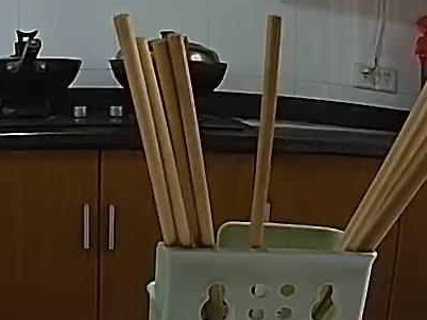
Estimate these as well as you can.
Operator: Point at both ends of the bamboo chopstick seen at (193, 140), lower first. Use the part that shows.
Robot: (209, 247) and (174, 33)
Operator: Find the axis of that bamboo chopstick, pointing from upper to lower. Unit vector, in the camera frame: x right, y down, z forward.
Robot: x=0.11, y=0.86, z=0.49
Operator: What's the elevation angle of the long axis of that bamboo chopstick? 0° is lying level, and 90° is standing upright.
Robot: 63°
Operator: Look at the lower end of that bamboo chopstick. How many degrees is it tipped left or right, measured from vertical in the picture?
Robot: 9° right
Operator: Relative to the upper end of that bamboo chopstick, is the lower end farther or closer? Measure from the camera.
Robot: farther
